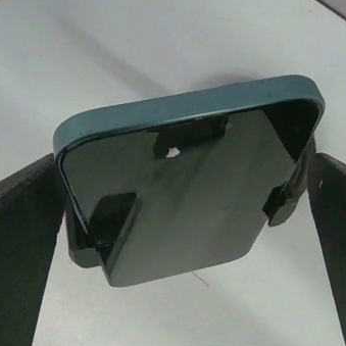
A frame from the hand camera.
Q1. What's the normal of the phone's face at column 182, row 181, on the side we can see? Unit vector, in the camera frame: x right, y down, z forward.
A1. x=0.25, y=0.83, z=-0.49

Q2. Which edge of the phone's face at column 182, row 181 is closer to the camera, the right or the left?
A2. The left edge.

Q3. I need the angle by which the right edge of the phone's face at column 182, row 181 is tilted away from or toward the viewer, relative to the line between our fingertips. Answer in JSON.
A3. {"direction": "away", "degrees": 16}

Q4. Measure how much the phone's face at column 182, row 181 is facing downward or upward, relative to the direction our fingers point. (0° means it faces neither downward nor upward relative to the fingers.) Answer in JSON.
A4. {"direction": "down", "degrees": 2}

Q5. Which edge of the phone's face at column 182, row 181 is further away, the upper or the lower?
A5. The lower edge.

